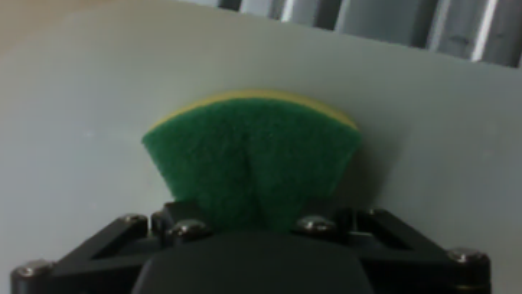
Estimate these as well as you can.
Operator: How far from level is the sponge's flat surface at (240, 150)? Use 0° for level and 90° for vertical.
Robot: 37 deg.
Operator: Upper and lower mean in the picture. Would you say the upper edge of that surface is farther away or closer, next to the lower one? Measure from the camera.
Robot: Farther away.
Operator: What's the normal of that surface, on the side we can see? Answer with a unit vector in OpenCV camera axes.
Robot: [0.01, -0.42, -0.91]
